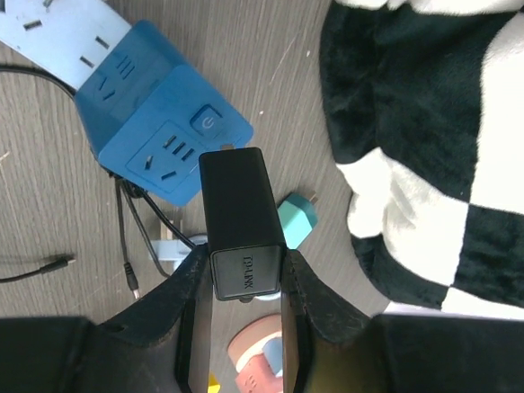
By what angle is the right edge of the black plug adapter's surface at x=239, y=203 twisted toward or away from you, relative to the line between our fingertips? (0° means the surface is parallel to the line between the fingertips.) Away by 1°
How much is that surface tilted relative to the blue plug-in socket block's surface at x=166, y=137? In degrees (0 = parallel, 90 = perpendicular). 85°
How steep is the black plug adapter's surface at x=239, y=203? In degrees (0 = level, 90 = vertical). 86°
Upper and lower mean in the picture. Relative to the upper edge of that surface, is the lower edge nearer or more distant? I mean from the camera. Nearer
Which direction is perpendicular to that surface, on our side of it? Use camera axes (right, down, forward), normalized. [0.04, -0.69, -0.72]
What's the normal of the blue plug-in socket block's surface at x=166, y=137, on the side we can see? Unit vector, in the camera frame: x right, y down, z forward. [0.48, 0.59, -0.65]
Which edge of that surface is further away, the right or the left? Right
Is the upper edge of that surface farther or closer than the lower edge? Closer
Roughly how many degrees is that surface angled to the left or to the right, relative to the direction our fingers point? Right by 28°
